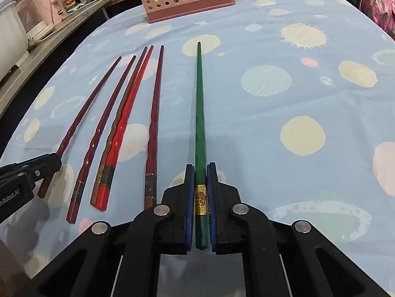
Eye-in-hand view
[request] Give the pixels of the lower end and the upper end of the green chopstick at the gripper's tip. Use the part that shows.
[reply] 202,250 and 198,41
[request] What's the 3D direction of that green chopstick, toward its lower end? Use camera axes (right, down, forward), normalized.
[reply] [0.00, 0.78, -0.63]
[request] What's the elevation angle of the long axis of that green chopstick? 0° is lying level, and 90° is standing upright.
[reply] 6°.
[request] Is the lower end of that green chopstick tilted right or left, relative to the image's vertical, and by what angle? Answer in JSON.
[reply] {"direction": "right", "degrees": 1}
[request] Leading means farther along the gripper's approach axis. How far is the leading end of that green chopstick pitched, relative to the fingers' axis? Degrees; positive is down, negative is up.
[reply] -28
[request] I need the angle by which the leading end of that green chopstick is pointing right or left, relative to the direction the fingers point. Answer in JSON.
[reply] {"direction": "left", "degrees": 1}
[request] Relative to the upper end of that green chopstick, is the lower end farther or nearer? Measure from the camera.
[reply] Nearer.
